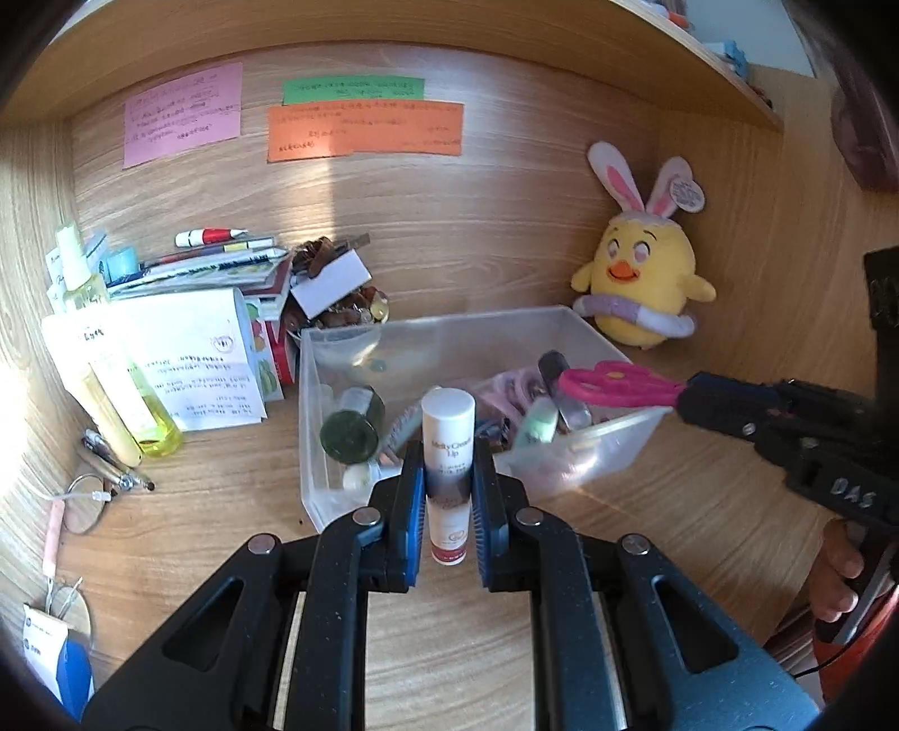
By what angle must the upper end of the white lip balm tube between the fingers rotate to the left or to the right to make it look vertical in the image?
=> 0°
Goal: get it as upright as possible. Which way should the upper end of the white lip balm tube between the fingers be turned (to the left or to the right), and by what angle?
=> turn it to the right by 4°
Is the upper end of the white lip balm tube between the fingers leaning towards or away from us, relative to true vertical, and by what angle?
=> away from us by 9°
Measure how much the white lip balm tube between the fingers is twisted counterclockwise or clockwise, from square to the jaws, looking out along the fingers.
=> counterclockwise by 1°
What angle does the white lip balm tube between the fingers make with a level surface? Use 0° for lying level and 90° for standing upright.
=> 80°
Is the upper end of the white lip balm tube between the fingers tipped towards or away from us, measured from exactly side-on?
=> towards us
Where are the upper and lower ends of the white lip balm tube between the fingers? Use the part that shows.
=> 450,386 and 449,565
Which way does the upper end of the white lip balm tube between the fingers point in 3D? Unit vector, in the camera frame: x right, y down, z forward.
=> (0.00, -0.89, -0.46)
